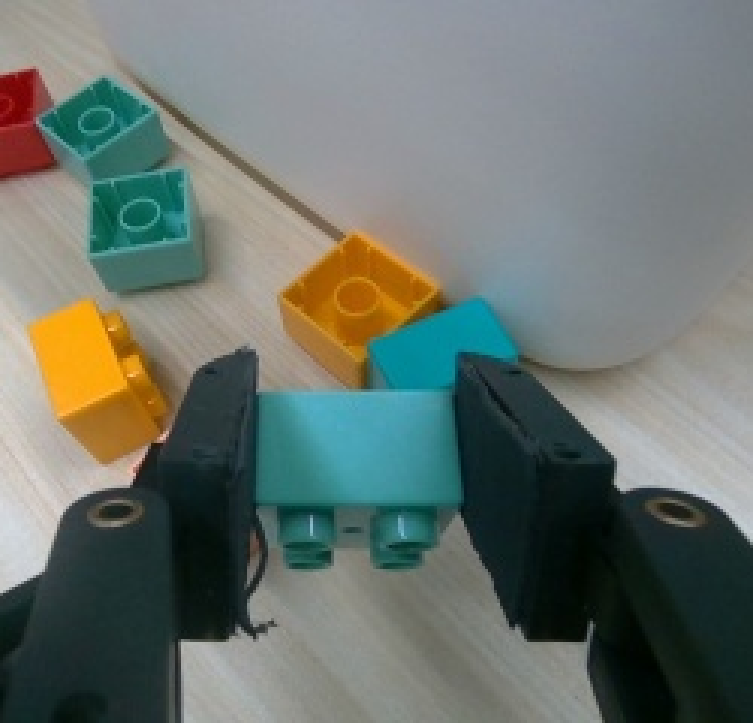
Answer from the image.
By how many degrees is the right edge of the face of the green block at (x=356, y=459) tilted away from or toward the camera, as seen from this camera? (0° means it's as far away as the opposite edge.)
Away by 5°

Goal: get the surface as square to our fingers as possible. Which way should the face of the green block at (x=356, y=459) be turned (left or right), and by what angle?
Turn it right by 1°

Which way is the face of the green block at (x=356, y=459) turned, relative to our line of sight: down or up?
Up

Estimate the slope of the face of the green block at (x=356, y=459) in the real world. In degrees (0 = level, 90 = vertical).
7°

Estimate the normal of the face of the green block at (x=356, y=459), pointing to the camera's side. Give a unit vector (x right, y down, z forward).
(0.10, -0.43, -0.90)

